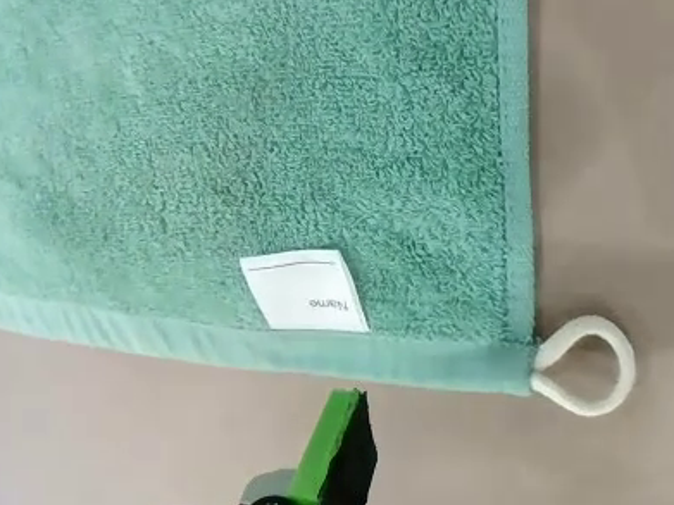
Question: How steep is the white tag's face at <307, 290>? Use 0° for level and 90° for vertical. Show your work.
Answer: Normal (right, down, forward): x=-0.35, y=0.40, z=-0.85
Up: x=-0.35, y=0.40, z=-0.84
Result: 0 degrees

